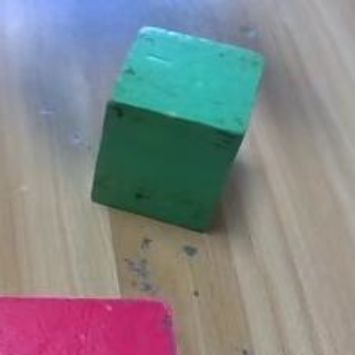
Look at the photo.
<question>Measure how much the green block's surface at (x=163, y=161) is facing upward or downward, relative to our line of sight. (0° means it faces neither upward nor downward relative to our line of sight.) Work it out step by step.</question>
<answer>Normal (right, down, forward): (-0.14, 0.56, -0.82)
Result: 33 degrees down</answer>
